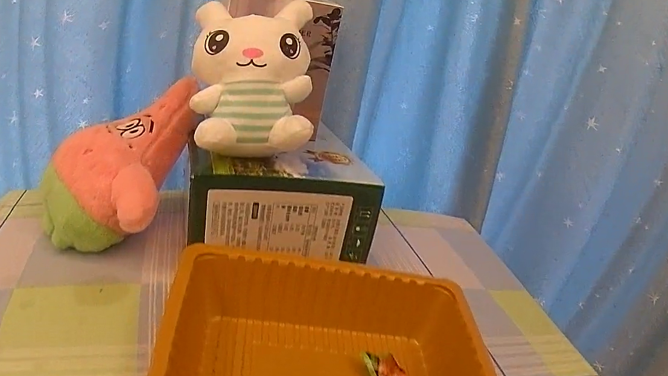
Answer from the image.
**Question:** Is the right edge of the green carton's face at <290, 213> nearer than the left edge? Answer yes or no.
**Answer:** No

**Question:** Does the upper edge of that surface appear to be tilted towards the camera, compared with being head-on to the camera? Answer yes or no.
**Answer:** Yes

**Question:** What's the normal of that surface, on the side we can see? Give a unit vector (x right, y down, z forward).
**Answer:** (0.29, 0.36, -0.89)

